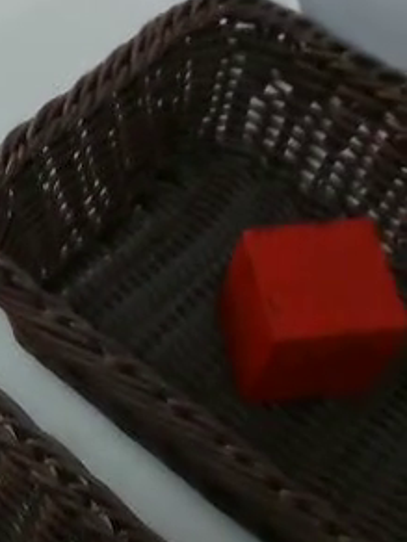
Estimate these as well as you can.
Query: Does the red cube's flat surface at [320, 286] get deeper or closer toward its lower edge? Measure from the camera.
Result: Closer.
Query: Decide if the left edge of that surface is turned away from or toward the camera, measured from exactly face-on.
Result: Toward.
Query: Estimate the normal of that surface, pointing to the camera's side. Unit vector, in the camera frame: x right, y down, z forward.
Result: (0.19, -0.56, -0.81)
